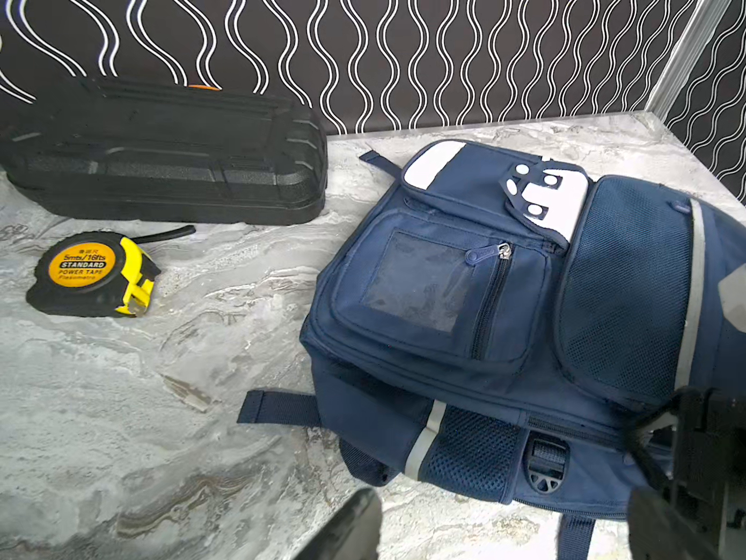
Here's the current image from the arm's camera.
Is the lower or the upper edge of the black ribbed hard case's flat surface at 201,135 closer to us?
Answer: lower
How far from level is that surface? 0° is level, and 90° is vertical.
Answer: 1 deg
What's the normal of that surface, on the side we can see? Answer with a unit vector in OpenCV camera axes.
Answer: x=-0.06, y=-0.60, z=-0.80
